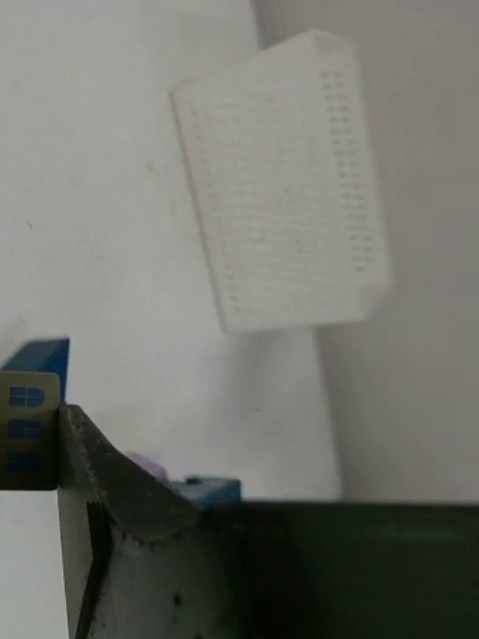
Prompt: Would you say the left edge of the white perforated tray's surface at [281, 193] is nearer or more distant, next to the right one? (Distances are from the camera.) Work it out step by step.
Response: Normal (right, down, forward): (-0.35, 0.29, -0.89)
Result: more distant

